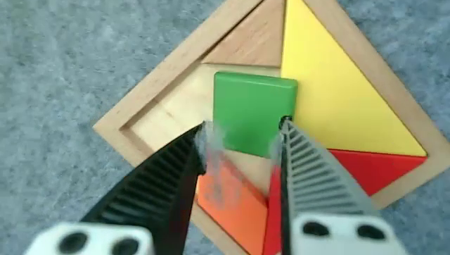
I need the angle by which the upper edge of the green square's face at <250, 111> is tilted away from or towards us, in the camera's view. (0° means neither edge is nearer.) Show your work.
Normal (right, down, forward): [-0.27, 0.39, -0.88]
Result: 21 degrees towards
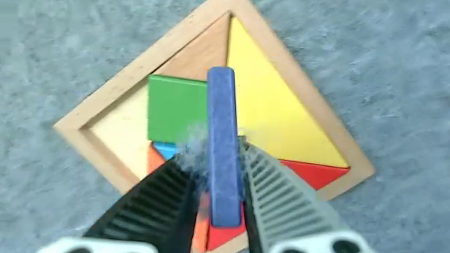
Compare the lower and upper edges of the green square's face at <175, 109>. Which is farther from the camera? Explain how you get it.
Normal (right, down, forward): [-0.09, 0.40, -0.91]
Result: lower
